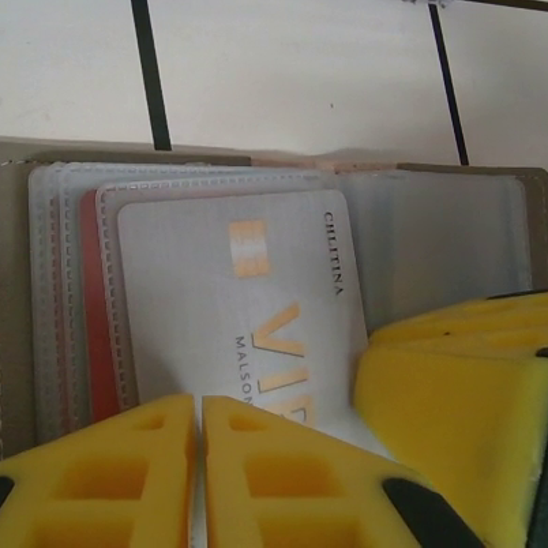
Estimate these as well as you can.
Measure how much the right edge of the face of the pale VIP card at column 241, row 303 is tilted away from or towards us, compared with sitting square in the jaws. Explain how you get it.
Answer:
Normal (right, down, forward): (0.59, -0.05, -0.81)
Line between the fingertips: (0.99, -0.01, 0.15)
Result: away by 27°
